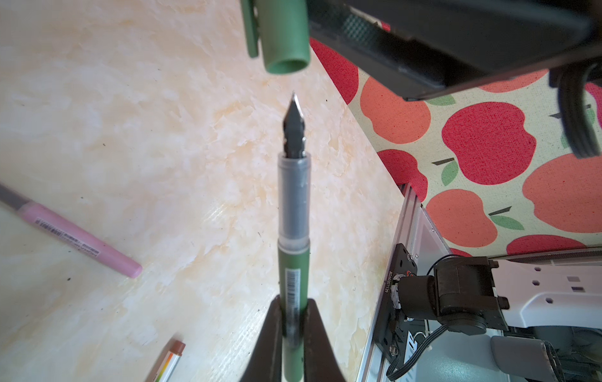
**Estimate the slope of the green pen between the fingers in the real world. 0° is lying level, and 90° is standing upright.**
33°

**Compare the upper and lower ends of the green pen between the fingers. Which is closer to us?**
The upper end

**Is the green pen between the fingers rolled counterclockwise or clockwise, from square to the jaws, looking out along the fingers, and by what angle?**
1° counterclockwise

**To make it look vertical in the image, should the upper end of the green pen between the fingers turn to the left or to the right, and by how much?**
0°

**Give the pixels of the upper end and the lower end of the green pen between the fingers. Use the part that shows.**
(292, 94) and (294, 381)

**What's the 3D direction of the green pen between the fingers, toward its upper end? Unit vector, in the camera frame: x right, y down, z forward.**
x=0.00, y=-0.94, z=-0.35

